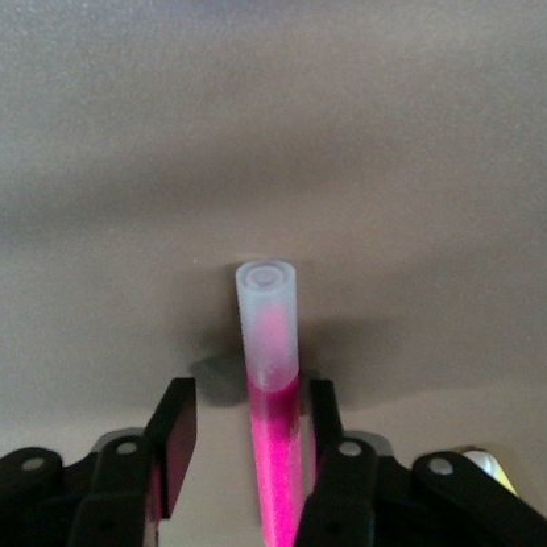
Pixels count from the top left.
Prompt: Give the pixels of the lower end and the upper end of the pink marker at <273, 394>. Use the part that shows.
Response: <282, 546> and <266, 262>

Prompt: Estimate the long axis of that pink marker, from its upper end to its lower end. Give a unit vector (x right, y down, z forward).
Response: [0.04, 0.83, 0.55]

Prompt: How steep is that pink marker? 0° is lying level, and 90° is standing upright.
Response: 3°

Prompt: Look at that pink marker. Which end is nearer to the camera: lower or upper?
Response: Upper

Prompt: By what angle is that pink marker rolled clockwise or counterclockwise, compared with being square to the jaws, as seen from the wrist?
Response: CCW by 1°

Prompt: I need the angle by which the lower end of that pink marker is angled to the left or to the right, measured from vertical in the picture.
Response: Right by 3°

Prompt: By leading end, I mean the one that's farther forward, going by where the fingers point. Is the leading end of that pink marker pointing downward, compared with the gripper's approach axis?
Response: Yes

